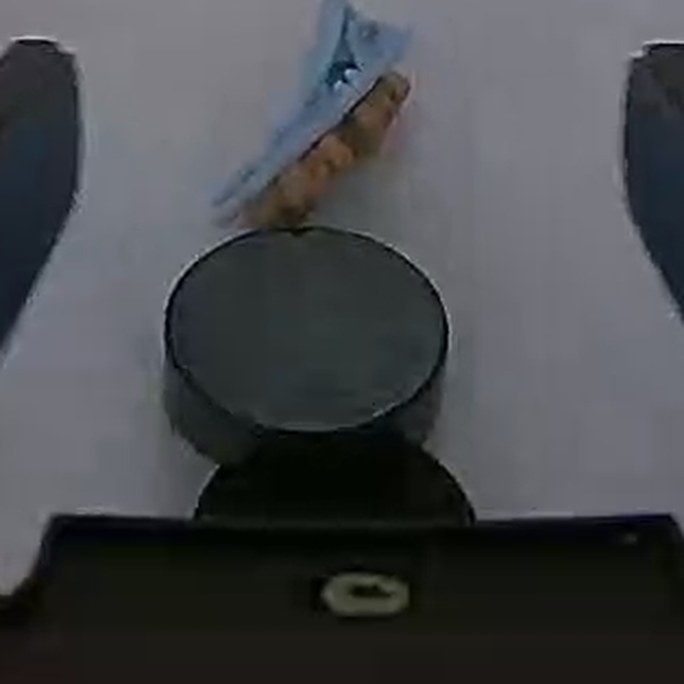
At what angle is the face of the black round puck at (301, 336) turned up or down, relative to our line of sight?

32° up

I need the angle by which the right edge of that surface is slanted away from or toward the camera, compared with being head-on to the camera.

0°

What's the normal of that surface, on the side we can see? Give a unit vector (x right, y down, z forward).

(0.02, -0.53, -0.85)

